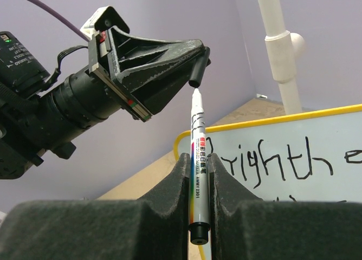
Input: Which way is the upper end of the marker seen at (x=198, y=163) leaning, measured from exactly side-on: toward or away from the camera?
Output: Away from the camera.
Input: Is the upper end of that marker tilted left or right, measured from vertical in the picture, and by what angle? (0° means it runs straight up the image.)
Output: Left by 1 deg.
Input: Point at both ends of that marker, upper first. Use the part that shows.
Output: (x=197, y=88) and (x=200, y=245)
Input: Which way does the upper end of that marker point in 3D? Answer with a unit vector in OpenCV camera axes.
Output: (0.05, -0.56, 0.83)
